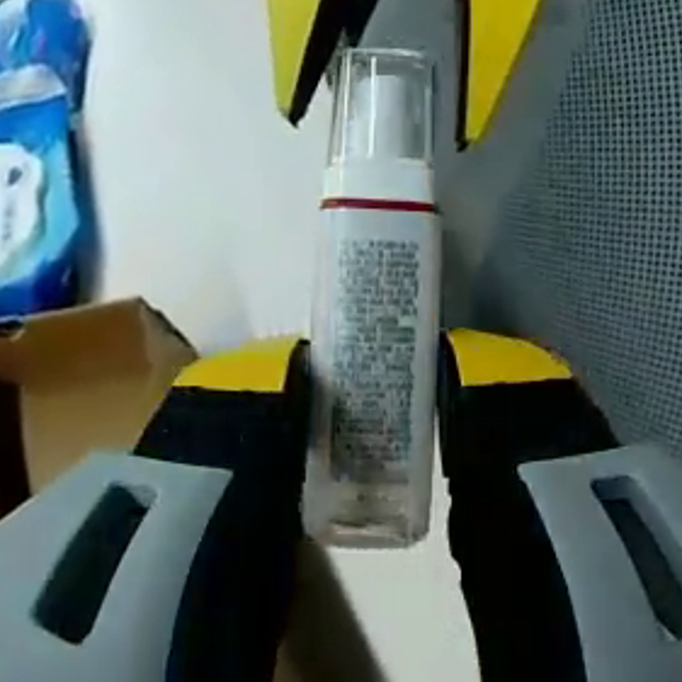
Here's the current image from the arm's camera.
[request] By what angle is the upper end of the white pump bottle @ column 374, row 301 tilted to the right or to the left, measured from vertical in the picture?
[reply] 3° to the right
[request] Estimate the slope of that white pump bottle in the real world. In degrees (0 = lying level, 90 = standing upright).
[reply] 14°
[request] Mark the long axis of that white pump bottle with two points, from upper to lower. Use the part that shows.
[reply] column 385, row 48 and column 362, row 549
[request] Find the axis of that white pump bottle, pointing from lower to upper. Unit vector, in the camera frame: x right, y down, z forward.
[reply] [0.06, -1.00, 0.04]
